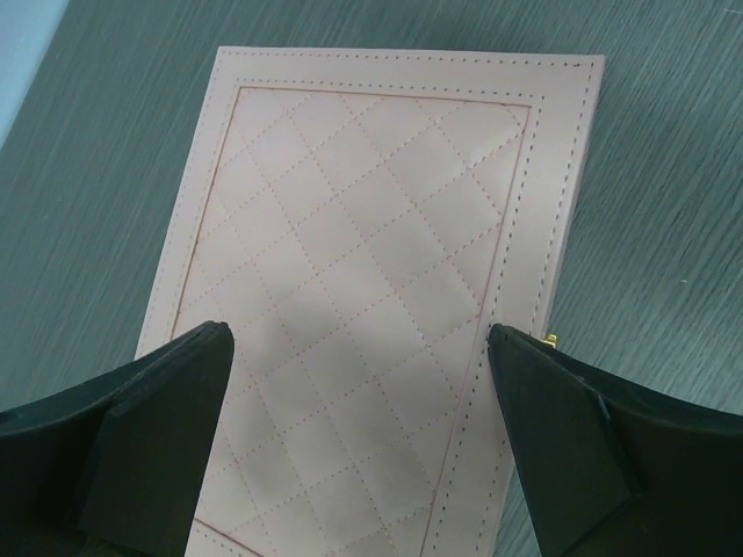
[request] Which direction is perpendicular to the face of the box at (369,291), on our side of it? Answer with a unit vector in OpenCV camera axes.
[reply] (-0.38, -0.13, -0.91)
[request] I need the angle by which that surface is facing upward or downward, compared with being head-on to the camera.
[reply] Upward by 7 degrees
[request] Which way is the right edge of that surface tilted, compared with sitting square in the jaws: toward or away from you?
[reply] Toward me
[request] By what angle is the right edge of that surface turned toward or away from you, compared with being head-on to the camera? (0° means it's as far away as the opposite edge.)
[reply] Toward me by 23 degrees
